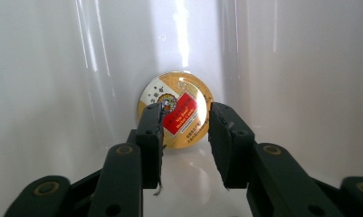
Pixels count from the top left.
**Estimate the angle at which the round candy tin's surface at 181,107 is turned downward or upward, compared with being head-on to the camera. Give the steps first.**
Normal (right, down, forward): x=0.14, y=0.10, z=-0.99
Result: Down by 5 deg.

